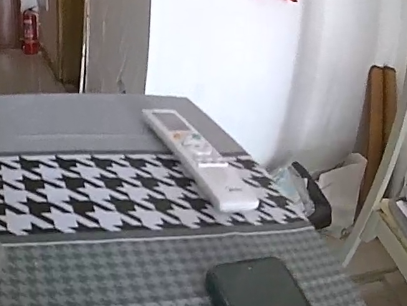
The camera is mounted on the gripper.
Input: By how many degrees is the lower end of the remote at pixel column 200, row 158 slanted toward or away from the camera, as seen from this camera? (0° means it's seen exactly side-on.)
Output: 49° toward.
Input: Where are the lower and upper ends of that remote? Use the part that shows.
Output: column 247, row 217 and column 149, row 103
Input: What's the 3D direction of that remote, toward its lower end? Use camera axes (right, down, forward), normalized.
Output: [0.48, 0.49, -0.73]
